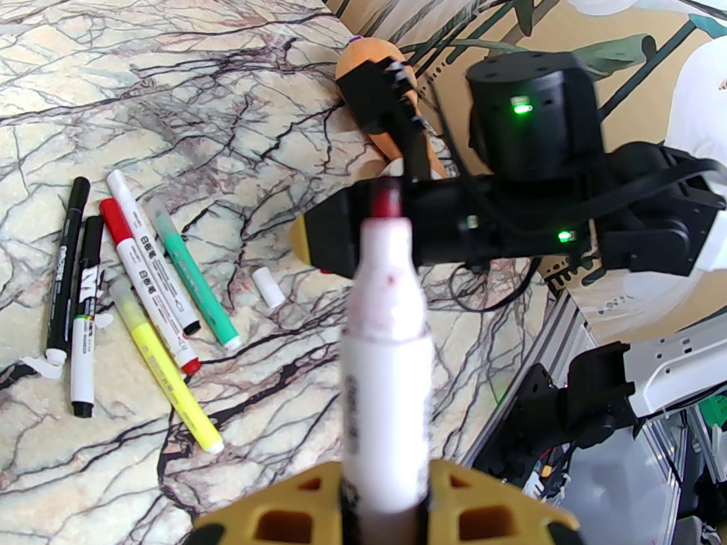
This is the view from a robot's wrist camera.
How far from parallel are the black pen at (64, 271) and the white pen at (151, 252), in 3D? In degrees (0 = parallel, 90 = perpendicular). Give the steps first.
Ends: lower (57, 365); upper (82, 177)
Axis, upper to lower (right, down, forward): [0.19, 0.88, -0.43]
Other ends: upper (113, 171); lower (196, 331)
Other axis, lower to upper: [-0.57, -0.82, 0.08]
Result: 31°
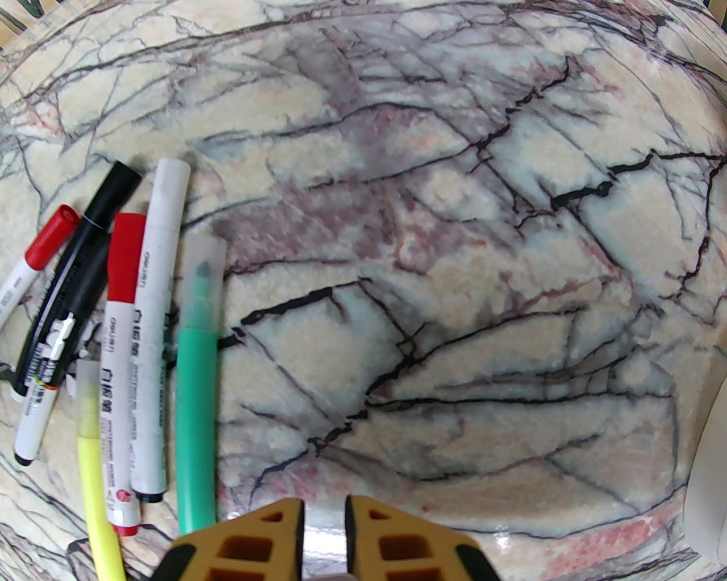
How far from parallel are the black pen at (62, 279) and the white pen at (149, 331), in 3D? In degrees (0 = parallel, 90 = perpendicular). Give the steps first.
Ends: lower (15, 398); upper (129, 167)
Axis, upper to lower (right, down, forward): [-0.54, 0.83, -0.12]
Other ends: upper (174, 159); lower (151, 502)
Other axis, lower to upper: [0.03, -0.99, 0.16]
Result: 31°
